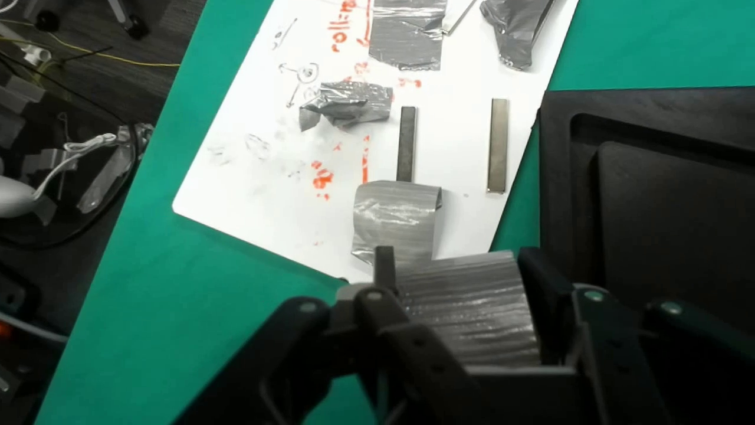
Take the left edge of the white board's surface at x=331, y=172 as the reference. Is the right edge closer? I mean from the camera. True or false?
True.

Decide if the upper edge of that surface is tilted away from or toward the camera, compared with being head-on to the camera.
Away.

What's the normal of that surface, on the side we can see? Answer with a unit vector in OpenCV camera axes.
(-0.21, -0.24, -0.95)

